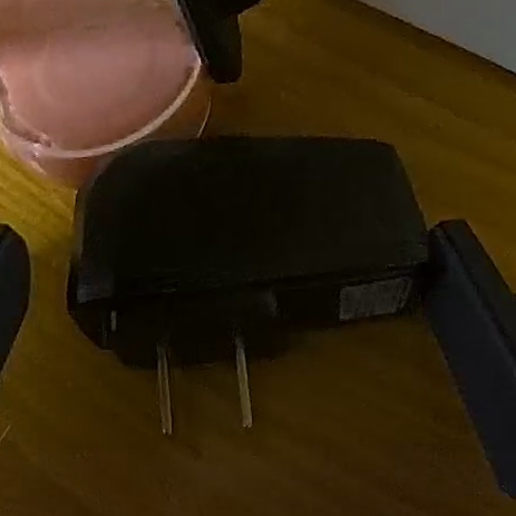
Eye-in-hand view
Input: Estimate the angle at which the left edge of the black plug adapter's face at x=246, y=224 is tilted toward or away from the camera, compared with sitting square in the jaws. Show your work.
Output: Normal (right, down, forward): (0.04, -0.50, -0.86)
Line between the fingertips: (1.00, 0.00, 0.05)
Result: 0°
